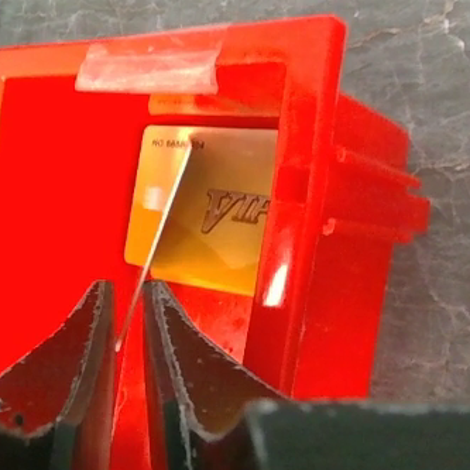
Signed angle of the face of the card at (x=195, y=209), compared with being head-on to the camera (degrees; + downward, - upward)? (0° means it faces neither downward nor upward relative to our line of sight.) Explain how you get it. Normal (right, down, forward): [-0.50, -0.08, -0.86]
Result: -8
